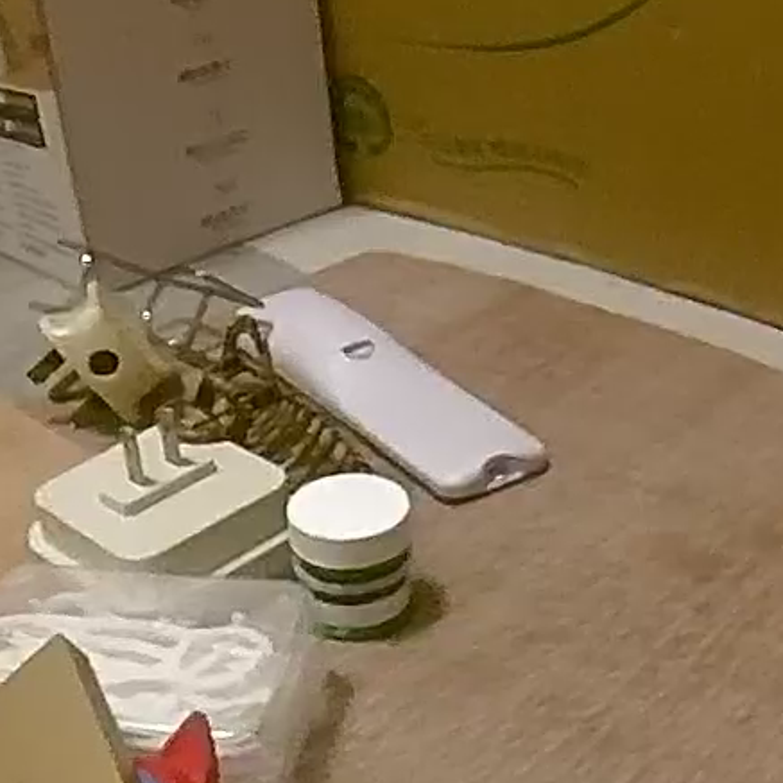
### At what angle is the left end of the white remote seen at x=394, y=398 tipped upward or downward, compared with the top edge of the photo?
up by 36 degrees

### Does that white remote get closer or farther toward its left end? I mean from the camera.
farther

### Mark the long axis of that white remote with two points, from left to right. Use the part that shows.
x=263, y=303 and x=524, y=495

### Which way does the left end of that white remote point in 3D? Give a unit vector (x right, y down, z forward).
[-0.58, -0.43, 0.69]

